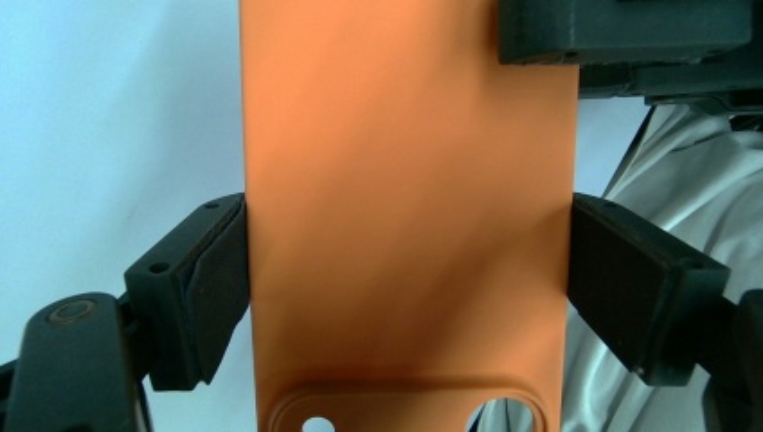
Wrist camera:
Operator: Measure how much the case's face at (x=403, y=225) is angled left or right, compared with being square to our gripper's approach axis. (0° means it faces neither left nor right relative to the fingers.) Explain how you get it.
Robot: Normal (right, down, forward): [0.02, 0.12, -0.99]
Fingers: [0.00, -0.30, 0.95]
Result: 1 degree right
